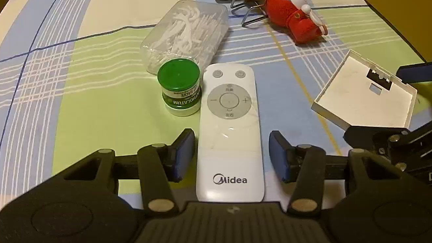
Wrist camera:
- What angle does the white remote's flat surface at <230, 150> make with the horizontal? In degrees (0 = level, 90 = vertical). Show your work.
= Normal (right, down, forward): x=0.01, y=-0.55, z=-0.84
Up: x=-0.01, y=-0.49, z=-0.87
Result: 4 degrees
